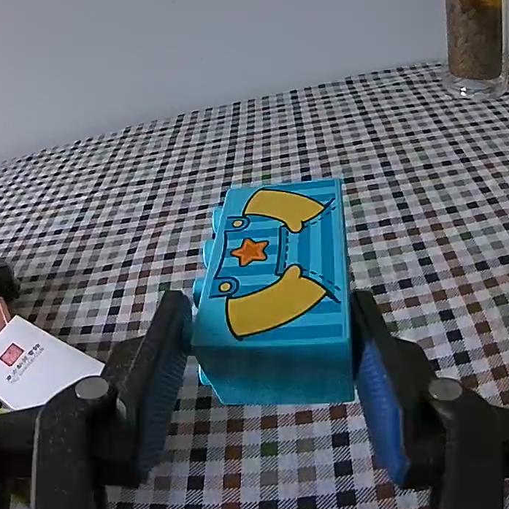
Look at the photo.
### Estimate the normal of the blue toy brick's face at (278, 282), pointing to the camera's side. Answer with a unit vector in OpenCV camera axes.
x=-0.17, y=-0.69, z=-0.70

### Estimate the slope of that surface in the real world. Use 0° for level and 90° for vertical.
4 deg.

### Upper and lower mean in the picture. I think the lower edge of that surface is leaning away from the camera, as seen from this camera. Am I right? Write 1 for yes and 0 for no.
0

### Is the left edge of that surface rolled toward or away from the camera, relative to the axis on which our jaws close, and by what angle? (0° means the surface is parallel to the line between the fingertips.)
9 deg away from the camera.

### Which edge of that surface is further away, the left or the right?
The left edge.

